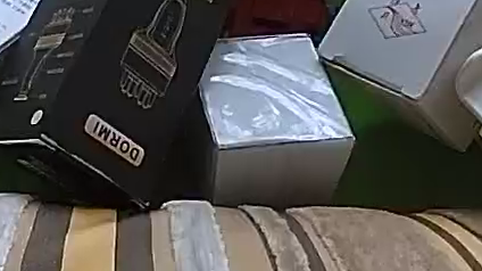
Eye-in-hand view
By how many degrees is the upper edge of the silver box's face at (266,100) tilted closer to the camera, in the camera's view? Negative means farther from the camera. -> -44
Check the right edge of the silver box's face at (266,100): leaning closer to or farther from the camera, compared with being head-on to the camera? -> farther from the camera
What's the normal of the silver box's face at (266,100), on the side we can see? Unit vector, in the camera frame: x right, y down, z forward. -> [0.14, -0.65, -0.75]
